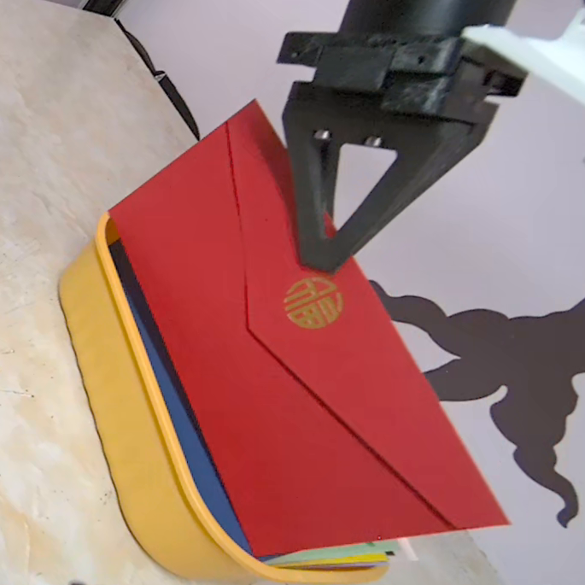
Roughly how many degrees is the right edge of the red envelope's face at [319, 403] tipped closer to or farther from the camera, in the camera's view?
Closer by 19°

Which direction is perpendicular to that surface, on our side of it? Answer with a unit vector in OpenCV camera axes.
x=-0.34, y=-0.08, z=-0.94

